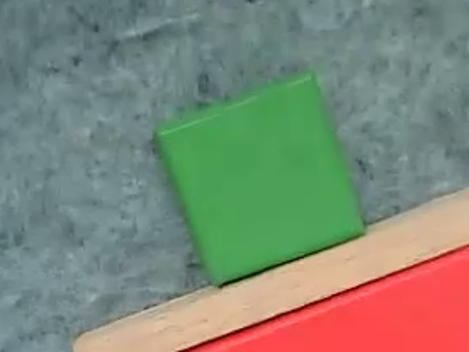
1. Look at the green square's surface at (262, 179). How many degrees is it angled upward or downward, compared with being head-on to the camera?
Down by 4°
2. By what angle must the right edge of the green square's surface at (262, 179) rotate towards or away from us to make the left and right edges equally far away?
Turn it away from us by 3°
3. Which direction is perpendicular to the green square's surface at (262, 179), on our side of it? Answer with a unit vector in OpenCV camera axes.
(-0.08, 0.07, -0.99)
